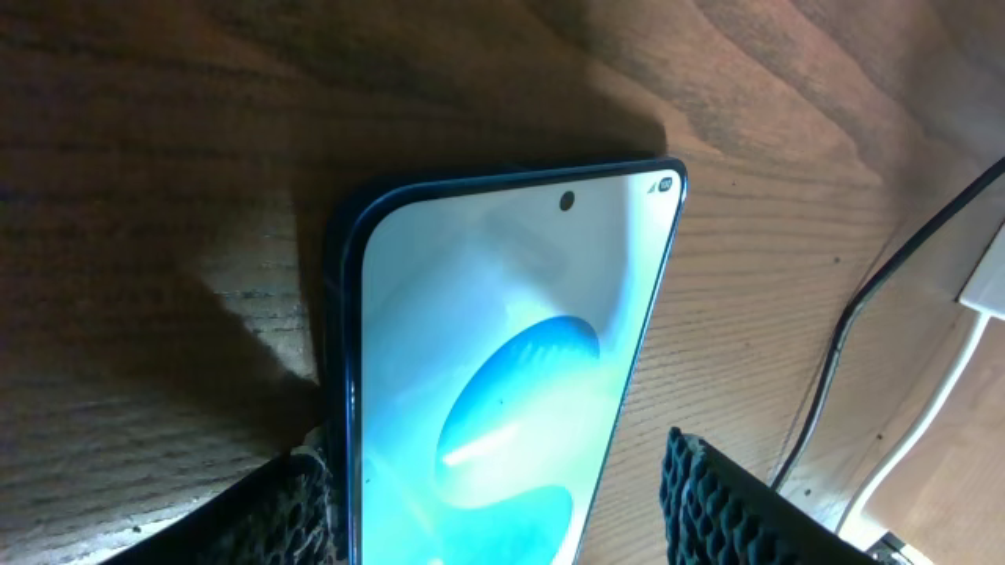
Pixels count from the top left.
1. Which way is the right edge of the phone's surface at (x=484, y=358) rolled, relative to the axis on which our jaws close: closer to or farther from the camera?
farther
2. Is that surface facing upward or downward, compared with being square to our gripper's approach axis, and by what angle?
down by 1°
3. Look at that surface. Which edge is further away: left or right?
right
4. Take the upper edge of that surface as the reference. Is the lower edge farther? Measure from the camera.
yep
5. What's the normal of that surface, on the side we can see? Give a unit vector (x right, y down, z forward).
x=0.58, y=0.38, z=-0.72
